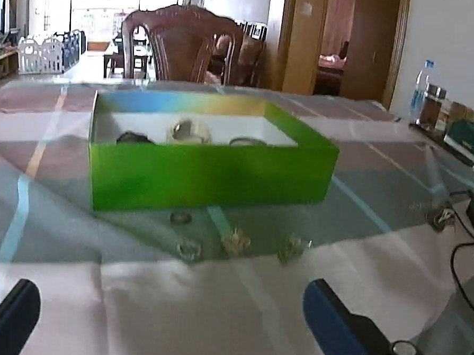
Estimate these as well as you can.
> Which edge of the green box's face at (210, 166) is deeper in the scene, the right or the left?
The right edge
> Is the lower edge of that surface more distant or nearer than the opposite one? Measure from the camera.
More distant
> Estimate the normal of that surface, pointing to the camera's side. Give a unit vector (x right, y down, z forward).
(0.34, 0.51, -0.79)
